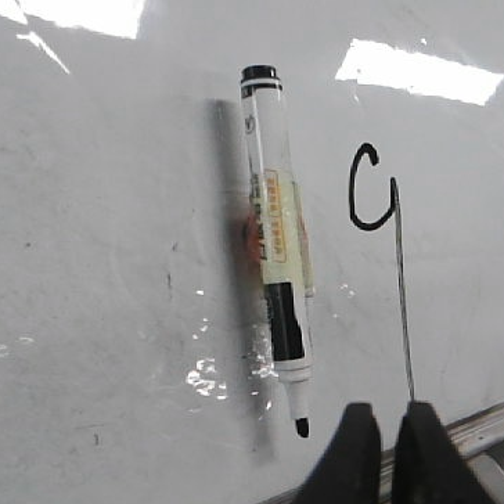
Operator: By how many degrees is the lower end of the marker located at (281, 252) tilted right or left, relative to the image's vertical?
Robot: 7 degrees right
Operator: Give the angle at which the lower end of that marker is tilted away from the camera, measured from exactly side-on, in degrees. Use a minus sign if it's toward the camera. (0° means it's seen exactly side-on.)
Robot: -1
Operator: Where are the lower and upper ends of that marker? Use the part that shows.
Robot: (303, 437) and (258, 65)
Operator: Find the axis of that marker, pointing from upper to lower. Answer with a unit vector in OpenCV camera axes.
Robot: [0.12, 0.99, -0.02]
